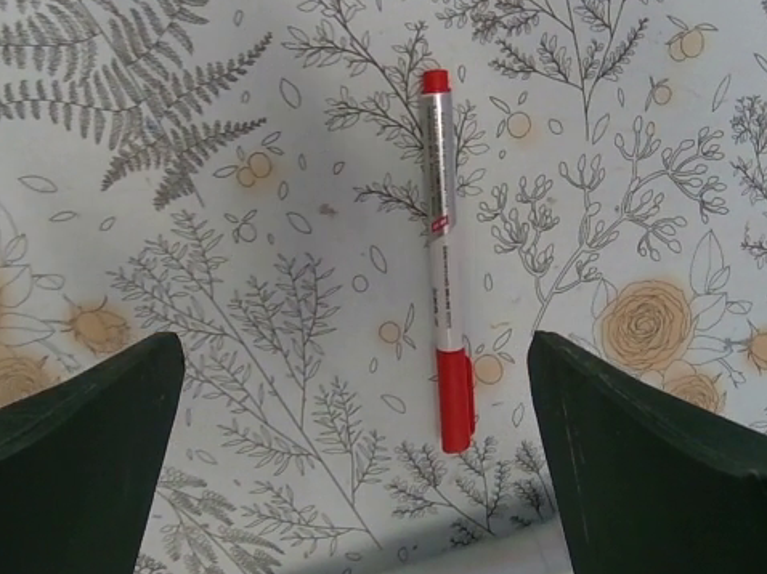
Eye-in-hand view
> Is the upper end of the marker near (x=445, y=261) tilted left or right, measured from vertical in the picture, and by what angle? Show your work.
Ends: upper (x=432, y=70); lower (x=458, y=452)
Result: left by 4 degrees
